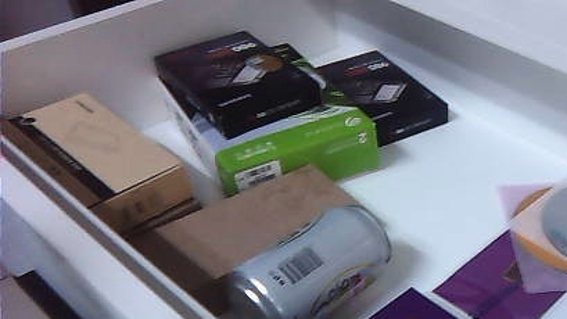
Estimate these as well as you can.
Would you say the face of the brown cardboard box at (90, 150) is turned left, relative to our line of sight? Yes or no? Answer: yes
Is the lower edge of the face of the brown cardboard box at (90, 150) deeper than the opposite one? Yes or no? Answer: no
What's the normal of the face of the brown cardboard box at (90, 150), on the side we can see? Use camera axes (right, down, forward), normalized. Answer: x=-0.15, y=-0.81, z=-0.57
